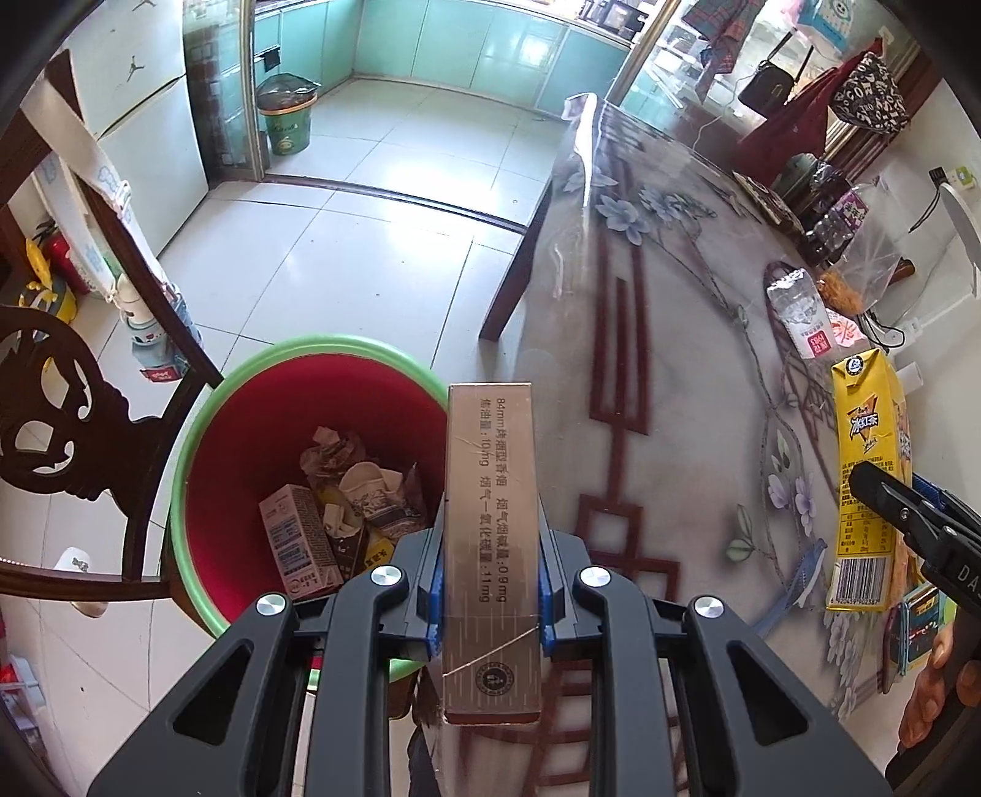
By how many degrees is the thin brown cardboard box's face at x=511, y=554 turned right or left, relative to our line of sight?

7 degrees right

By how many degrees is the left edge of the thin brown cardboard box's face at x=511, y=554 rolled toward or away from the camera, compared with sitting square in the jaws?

3 degrees toward the camera

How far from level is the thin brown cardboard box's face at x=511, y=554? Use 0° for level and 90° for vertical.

11 degrees

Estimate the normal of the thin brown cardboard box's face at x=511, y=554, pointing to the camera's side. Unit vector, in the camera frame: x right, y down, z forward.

[0.06, -0.37, -0.93]

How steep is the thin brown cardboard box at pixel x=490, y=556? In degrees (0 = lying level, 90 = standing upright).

2 degrees

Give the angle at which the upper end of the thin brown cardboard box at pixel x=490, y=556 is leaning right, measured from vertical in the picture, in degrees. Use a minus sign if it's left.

-1

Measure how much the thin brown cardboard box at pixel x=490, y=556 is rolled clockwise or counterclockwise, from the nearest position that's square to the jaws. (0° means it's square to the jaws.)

1 degree counterclockwise

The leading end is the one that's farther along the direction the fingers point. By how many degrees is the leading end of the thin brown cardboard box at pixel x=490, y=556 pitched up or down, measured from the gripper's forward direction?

55 degrees up

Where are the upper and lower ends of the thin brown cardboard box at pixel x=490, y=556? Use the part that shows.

x=488, y=383 and x=492, y=724

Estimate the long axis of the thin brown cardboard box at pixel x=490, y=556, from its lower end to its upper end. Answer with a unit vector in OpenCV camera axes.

[-0.01, -0.93, 0.37]

